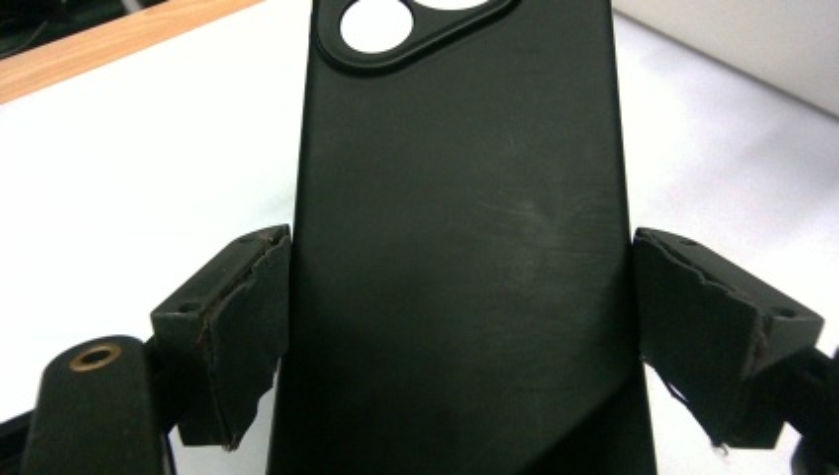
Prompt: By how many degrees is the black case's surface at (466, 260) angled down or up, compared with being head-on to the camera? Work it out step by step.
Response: Normal (right, down, forward): x=-0.05, y=-0.24, z=-0.97
Result: Up by 11 degrees.

